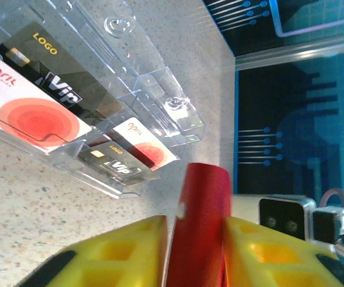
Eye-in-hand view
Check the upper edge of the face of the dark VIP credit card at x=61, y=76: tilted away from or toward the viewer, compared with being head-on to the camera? toward
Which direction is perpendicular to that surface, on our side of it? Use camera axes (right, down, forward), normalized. (0.24, 0.74, -0.63)
